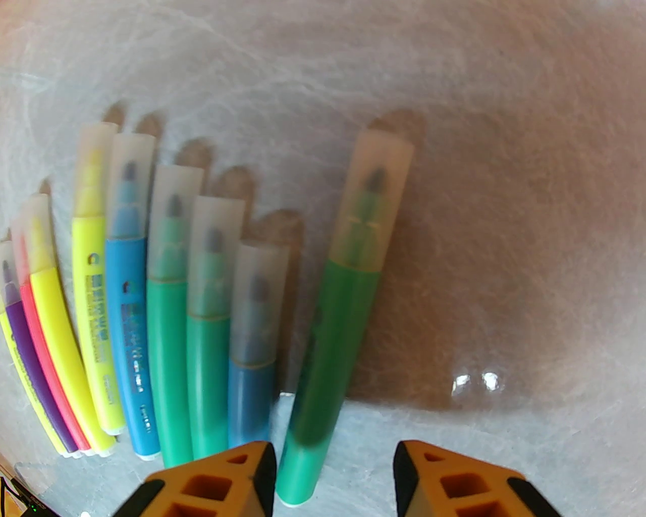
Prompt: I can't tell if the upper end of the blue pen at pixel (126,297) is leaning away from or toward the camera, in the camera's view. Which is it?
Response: Toward the camera.

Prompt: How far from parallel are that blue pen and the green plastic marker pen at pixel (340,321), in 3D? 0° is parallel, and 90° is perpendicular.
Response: 9 degrees.

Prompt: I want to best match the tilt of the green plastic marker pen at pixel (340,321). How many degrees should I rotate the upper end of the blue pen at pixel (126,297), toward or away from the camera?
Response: Turn it toward the camera by 4 degrees.

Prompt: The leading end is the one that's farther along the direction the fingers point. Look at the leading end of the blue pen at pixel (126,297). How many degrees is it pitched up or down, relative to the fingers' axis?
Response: Up by 72 degrees.

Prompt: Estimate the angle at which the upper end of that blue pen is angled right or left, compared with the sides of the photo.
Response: Left by 2 degrees.

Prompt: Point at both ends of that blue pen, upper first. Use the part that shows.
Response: (136,133) and (149,460)

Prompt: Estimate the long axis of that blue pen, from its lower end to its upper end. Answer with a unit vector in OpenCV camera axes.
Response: (0.08, -0.99, -0.10)

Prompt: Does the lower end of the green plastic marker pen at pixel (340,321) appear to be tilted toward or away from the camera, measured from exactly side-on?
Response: Away from the camera.

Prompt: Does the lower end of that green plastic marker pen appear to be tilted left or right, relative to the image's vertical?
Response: Left.

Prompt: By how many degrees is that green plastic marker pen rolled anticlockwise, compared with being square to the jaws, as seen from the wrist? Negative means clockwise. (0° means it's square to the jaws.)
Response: -15

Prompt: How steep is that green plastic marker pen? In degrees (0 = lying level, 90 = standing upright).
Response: 6 degrees.

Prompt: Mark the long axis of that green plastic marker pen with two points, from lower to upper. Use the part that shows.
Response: (288,505) and (387,132)

